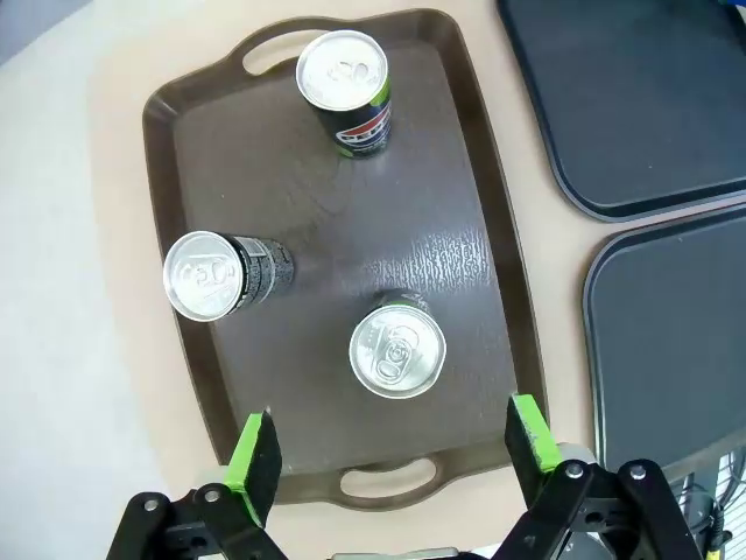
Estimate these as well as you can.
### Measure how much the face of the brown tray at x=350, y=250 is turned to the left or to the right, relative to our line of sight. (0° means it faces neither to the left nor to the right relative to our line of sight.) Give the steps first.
Normal (right, down, forward): [-0.07, 0.06, -1.00]
Result: 7 degrees left.

